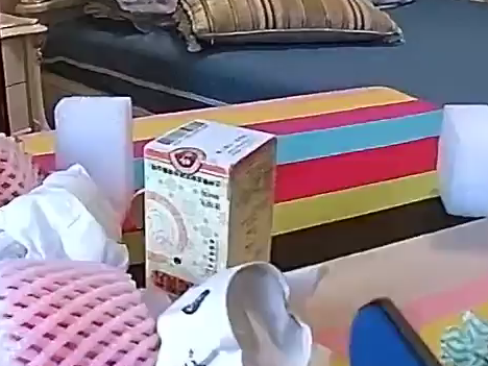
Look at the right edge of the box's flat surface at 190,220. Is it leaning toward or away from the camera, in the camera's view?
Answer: toward
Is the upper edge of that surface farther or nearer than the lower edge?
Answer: nearer
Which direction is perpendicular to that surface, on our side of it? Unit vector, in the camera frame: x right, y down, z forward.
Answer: x=-0.46, y=0.37, z=-0.81
